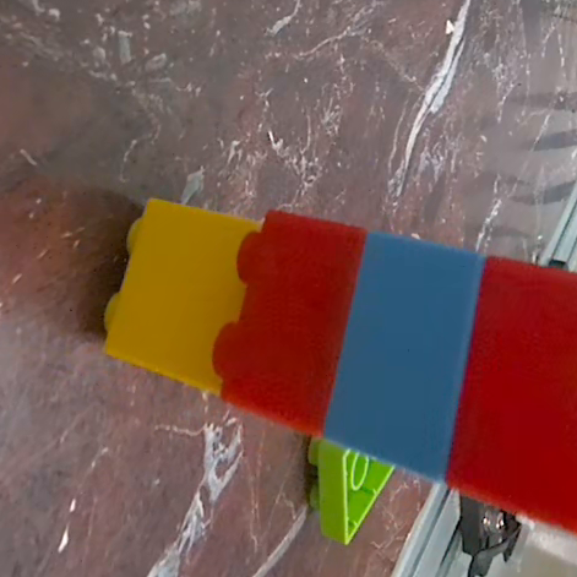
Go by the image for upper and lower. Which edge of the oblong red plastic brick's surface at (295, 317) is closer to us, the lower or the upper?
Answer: The lower edge
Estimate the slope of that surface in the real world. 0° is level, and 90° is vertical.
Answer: 84 degrees
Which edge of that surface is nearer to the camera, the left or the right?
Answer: The right edge
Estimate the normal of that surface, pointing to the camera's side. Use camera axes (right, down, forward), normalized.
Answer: [-0.50, -0.23, -0.84]
